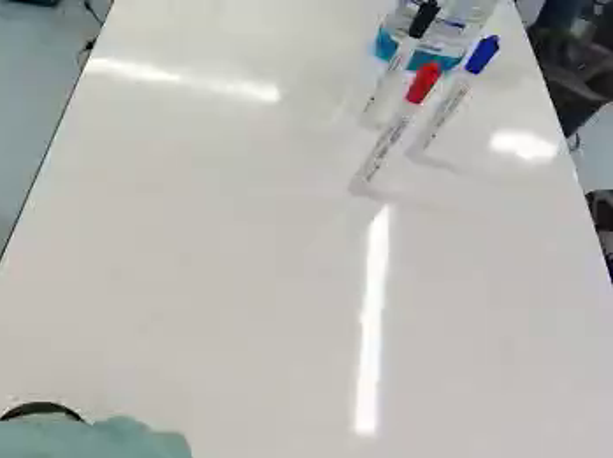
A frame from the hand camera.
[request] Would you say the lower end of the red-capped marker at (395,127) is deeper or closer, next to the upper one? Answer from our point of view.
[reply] Deeper.
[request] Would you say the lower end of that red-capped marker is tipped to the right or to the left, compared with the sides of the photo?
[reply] Left.
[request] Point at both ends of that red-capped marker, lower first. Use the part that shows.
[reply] (358,185) and (436,63)
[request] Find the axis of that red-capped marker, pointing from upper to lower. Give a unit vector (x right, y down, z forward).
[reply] (-0.38, 0.75, 0.54)
